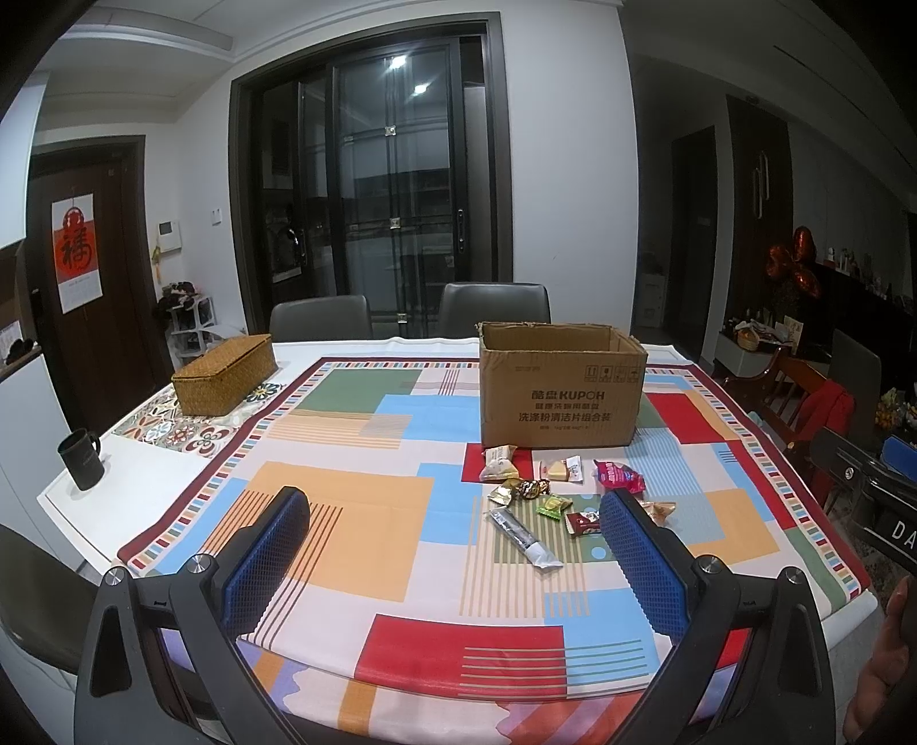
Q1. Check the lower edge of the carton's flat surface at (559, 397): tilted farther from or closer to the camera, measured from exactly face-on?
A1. Farther.

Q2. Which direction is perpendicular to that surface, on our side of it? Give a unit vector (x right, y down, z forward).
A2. [-0.09, 0.40, -0.91]

